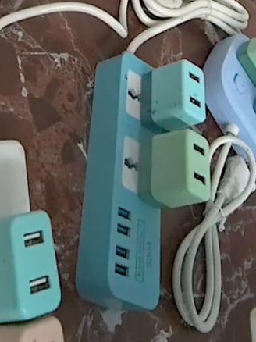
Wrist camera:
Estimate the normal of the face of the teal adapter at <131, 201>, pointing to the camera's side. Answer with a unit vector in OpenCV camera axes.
[0.71, -0.15, -0.69]
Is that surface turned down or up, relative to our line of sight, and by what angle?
Up by 10 deg.
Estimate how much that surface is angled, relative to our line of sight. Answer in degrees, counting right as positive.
46
